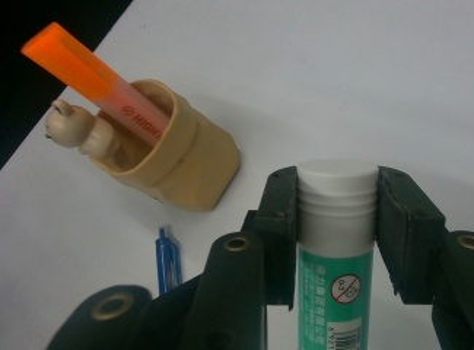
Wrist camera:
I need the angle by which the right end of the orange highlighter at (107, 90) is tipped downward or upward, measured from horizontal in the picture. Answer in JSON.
{"direction": "down", "degrees": 38}
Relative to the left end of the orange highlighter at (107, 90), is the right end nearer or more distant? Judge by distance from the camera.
more distant
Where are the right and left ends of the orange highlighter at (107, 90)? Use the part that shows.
(163, 134) and (36, 35)
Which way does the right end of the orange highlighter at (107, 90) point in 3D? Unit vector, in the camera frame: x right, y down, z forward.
[0.56, 0.48, 0.68]
